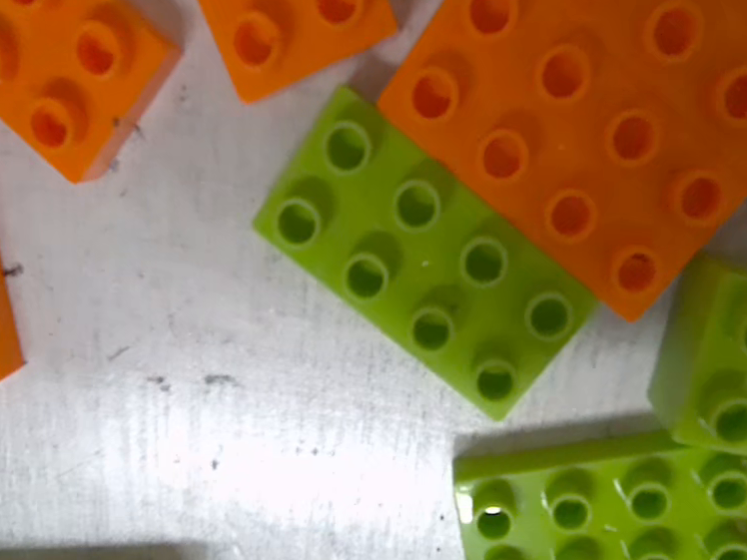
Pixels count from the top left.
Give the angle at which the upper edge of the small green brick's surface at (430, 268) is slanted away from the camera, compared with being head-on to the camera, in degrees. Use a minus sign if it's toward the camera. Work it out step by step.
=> Normal (right, down, forward): (-0.13, 0.18, -0.97)
Result: -9
